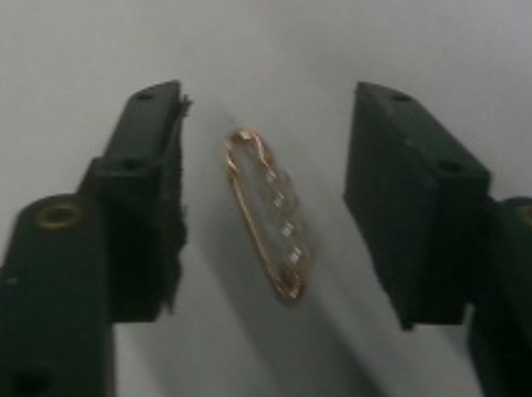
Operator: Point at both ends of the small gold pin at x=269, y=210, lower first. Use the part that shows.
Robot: x=304, y=297 and x=236, y=129
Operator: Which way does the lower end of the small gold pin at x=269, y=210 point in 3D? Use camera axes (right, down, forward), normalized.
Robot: [0.36, 0.89, -0.26]
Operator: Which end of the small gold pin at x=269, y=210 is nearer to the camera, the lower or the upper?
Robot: the lower end
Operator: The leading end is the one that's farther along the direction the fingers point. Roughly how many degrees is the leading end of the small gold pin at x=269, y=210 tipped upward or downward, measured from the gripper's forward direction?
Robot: upward by 43°
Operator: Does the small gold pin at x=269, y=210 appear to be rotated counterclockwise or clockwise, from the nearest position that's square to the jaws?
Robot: counterclockwise
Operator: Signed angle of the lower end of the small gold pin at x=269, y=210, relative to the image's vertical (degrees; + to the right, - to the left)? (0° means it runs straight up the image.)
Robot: 22
